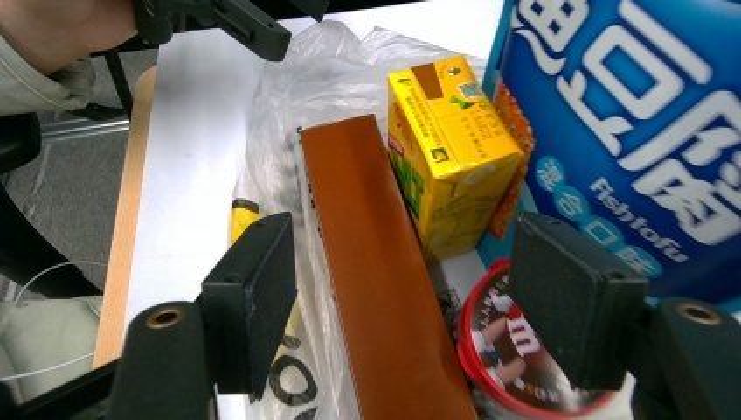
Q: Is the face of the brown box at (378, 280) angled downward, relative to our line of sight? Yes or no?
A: no
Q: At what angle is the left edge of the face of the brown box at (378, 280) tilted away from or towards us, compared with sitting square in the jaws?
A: 3 degrees away
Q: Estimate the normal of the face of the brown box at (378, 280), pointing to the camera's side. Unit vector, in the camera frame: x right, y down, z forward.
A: (-0.05, -0.48, -0.88)
